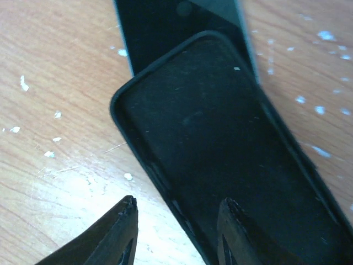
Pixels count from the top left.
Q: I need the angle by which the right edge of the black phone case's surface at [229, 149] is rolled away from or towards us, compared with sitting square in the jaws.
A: Towards us by 6°.
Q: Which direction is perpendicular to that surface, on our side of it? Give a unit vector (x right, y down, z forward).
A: [-0.13, 0.05, -0.99]
